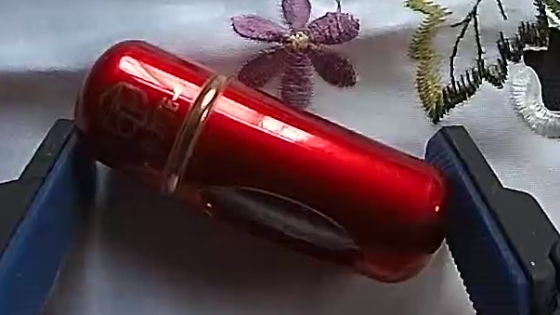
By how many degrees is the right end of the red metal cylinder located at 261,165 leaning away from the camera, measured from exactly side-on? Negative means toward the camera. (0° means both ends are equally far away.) 2
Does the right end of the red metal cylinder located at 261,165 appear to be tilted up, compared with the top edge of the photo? no
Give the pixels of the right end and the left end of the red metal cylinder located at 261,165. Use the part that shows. 444,235 and 83,82
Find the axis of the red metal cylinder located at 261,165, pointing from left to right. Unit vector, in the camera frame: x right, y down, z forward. [0.92, 0.39, 0.05]
